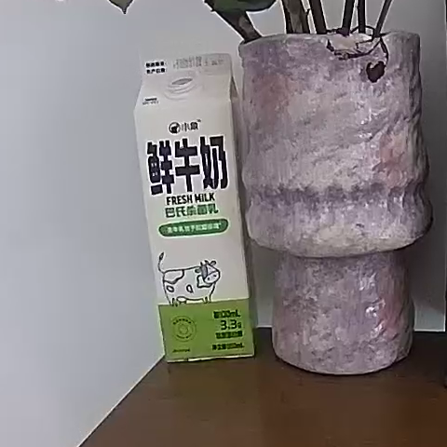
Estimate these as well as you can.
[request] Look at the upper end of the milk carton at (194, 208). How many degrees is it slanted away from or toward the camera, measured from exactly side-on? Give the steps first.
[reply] Ends: upper (180, 57); lower (214, 359)
Axis, lower to upper (right, down, forward): [-0.11, -0.98, -0.19]
Result: 10° toward
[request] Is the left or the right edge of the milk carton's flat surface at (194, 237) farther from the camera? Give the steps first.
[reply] Normal (right, down, forward): [-0.10, 0.21, -0.97]
Result: left
